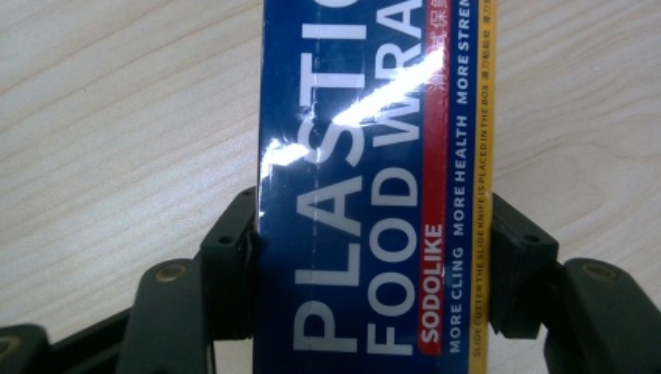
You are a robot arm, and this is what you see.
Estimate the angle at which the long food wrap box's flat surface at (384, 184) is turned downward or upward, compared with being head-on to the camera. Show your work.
Normal (right, down, forward): (0.00, -0.01, -1.00)
Result: upward by 1 deg

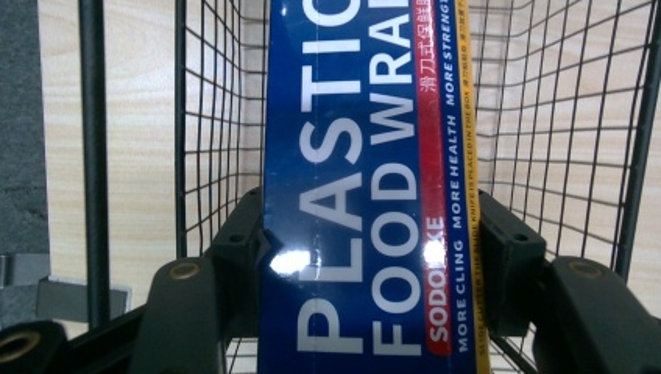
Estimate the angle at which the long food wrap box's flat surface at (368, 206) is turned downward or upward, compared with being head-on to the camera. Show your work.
Normal (right, down, forward): (-0.02, -0.12, -0.99)
Result: upward by 4 deg

